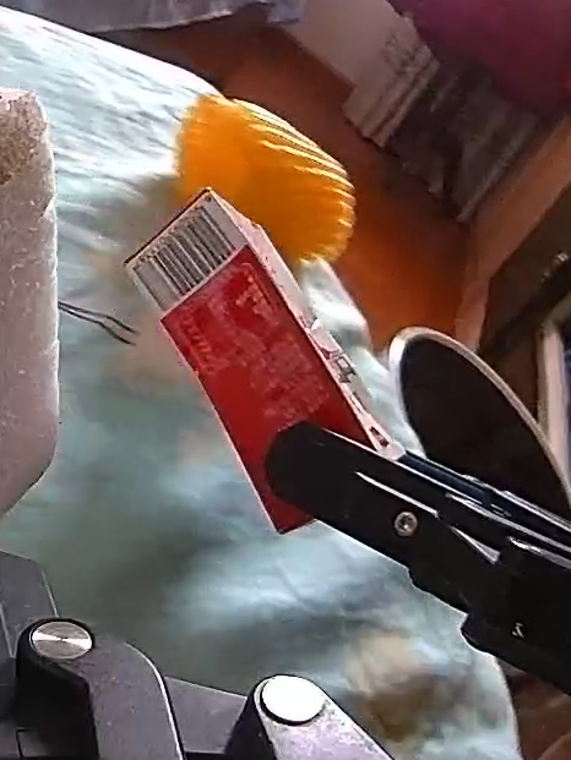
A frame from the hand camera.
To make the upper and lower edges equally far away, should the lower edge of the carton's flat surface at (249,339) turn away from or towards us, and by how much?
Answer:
Turn it away from us by 3°
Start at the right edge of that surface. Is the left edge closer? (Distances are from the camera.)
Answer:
No
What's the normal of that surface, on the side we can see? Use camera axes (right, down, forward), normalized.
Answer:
x=-0.24, y=-0.01, z=-0.97
